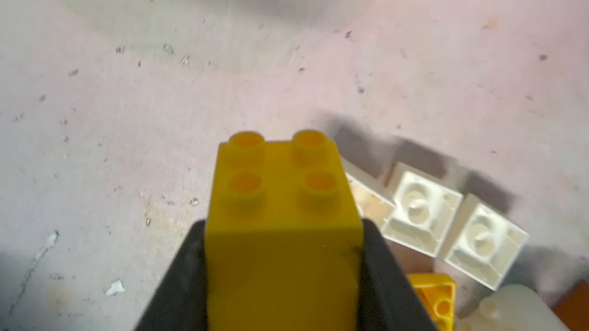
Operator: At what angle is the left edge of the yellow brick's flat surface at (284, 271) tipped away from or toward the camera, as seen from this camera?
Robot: 4° toward
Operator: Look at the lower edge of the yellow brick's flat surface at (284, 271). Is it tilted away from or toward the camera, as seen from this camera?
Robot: Away
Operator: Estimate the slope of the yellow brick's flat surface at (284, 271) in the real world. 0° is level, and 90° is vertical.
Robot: 6°
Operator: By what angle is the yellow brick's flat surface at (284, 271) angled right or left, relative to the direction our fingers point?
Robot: 2° right
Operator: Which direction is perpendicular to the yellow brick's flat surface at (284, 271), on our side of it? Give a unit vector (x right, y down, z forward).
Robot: [0.07, 0.52, -0.85]
